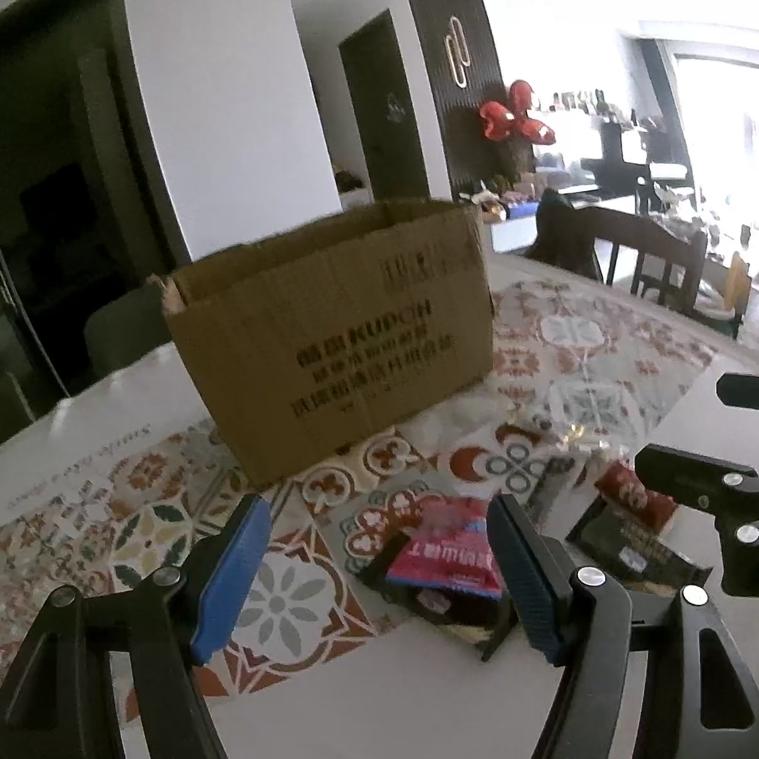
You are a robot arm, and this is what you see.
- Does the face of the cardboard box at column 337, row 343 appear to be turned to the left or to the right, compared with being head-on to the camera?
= right
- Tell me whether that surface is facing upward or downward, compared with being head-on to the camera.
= down
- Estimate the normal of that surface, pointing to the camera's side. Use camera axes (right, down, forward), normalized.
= (0.45, 0.44, -0.78)
